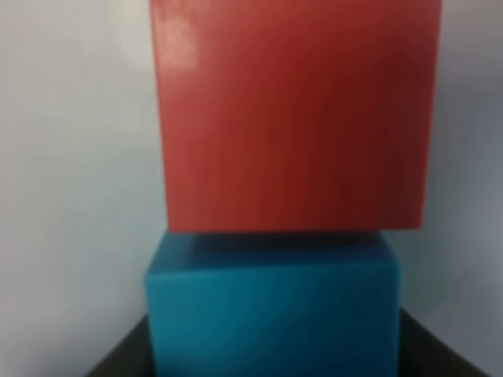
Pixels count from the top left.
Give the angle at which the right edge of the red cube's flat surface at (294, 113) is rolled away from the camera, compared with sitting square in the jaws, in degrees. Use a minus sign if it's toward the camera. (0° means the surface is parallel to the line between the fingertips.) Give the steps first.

Normal (right, down, forward): x=0.04, y=0.27, z=-0.96
Line between the fingertips: x=1.00, y=0.01, z=0.03
Result: 1

